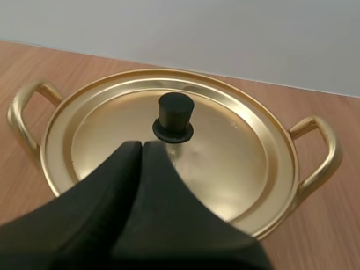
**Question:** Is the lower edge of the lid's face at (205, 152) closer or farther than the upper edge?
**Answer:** Closer

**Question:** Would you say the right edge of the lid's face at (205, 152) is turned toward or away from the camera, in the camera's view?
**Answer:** Away from the camera

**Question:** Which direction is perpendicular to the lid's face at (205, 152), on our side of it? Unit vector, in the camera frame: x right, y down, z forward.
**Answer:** (0.07, -0.75, -0.66)

